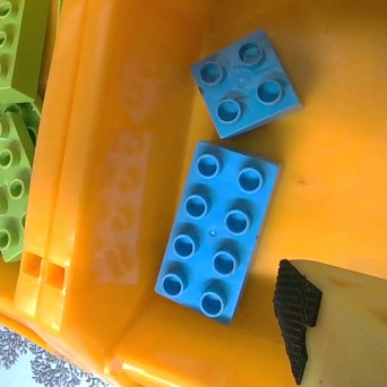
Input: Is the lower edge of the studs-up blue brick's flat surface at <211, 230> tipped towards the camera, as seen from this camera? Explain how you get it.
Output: Normal (right, down, forward): x=-0.25, y=0.11, z=-0.96
Result: No.
